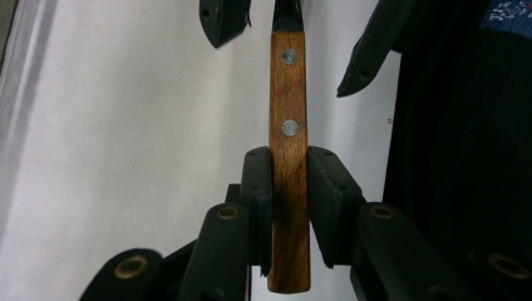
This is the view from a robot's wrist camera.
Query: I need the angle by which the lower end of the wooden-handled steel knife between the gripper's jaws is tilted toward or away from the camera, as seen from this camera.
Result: 4 degrees toward
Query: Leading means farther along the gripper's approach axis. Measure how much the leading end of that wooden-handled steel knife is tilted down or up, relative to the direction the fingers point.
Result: 70 degrees up
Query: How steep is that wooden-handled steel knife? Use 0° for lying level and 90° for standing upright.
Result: 3 degrees
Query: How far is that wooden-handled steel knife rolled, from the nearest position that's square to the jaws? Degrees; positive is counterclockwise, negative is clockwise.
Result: 1
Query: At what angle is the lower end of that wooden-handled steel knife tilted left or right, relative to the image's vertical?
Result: 1 degree right
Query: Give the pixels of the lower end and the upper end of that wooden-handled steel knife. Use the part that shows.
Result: (290, 292) and (287, 0)
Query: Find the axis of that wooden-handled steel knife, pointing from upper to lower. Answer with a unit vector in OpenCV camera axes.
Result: x=0.01, y=1.00, z=-0.05
